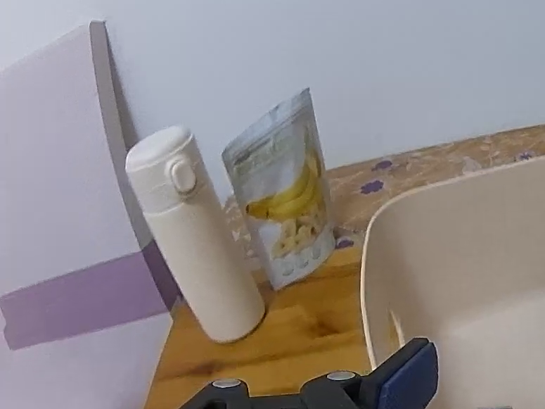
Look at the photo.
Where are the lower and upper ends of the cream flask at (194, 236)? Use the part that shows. (245, 336) and (153, 133)
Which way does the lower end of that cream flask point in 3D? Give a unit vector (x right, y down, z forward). (0.33, 0.84, 0.44)
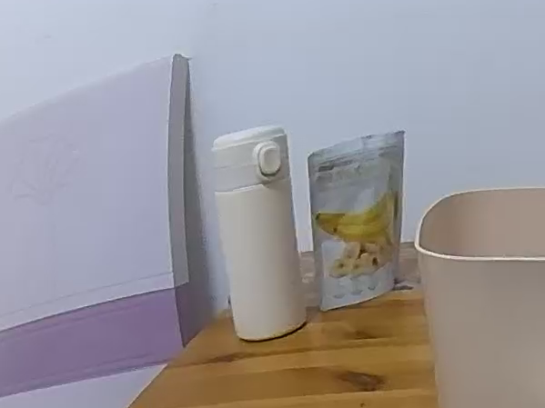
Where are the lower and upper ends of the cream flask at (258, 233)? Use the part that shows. (275, 338) and (246, 129)
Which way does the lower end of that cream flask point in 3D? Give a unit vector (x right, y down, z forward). (0.16, 0.97, 0.19)
